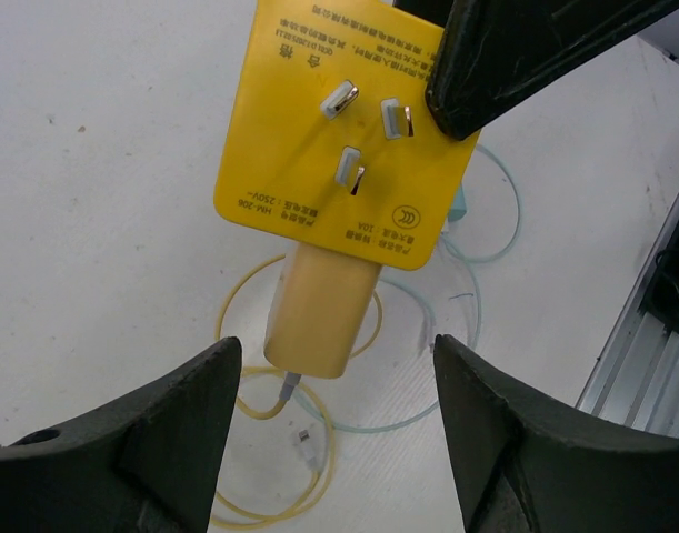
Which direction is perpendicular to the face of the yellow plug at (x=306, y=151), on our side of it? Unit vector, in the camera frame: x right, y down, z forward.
[0.00, 0.35, -0.94]
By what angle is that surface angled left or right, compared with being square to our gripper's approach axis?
Right by 3°
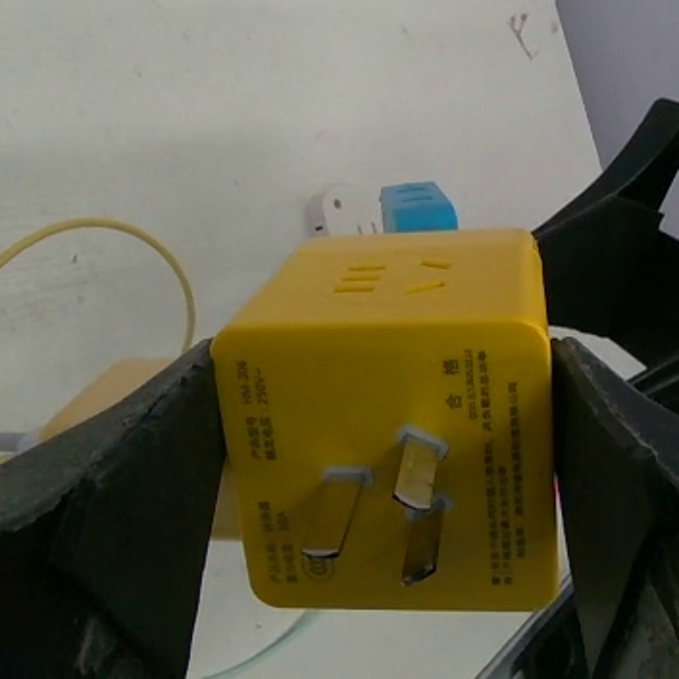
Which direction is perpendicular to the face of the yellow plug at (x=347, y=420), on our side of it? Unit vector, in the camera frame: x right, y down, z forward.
[-0.22, 0.33, -0.92]
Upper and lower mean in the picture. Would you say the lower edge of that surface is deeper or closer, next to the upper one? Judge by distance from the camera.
Deeper
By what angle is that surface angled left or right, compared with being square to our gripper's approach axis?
Left by 8°
